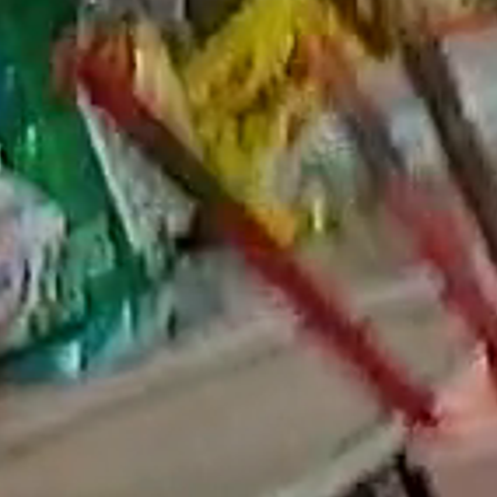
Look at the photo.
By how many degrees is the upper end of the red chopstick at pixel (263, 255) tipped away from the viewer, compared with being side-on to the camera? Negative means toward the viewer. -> -15
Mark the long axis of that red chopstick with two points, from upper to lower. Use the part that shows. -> (94, 81) and (434, 430)
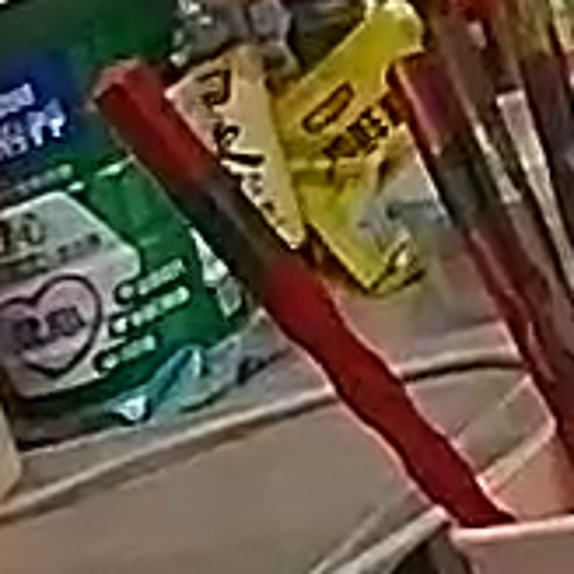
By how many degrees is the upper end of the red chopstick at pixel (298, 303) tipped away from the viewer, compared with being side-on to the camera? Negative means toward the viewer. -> -15
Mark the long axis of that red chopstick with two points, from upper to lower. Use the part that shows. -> (105, 72) and (497, 534)
